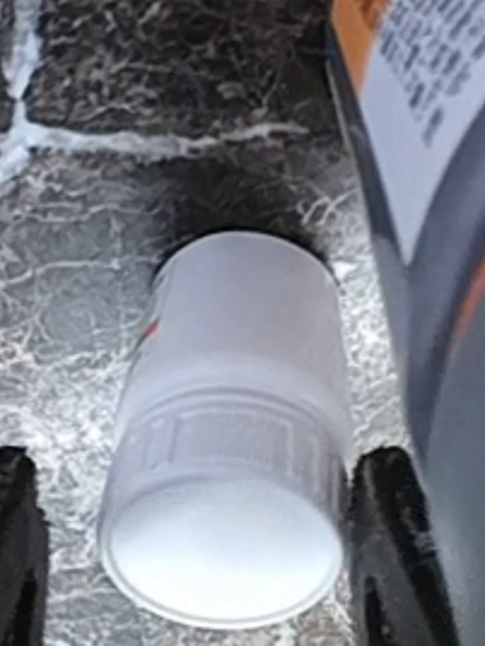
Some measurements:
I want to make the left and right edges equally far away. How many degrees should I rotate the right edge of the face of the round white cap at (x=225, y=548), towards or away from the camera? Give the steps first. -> Normal (right, down, forward): (-0.06, 0.52, -0.85)
Result: Turn it 7° away from the camera
